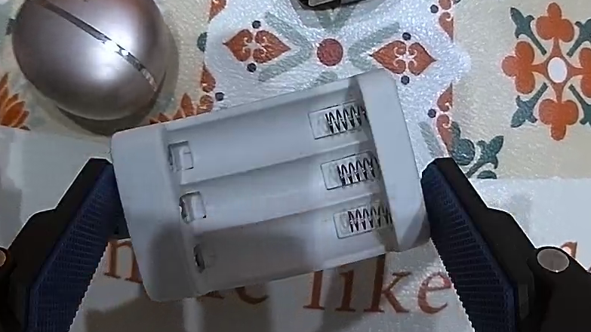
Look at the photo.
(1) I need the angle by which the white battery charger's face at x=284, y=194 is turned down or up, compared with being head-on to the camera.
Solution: 5° down
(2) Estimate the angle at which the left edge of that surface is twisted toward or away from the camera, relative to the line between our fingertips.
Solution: 3° away from the camera
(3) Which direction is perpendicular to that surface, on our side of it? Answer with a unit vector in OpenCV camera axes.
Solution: (0.01, 0.03, -1.00)
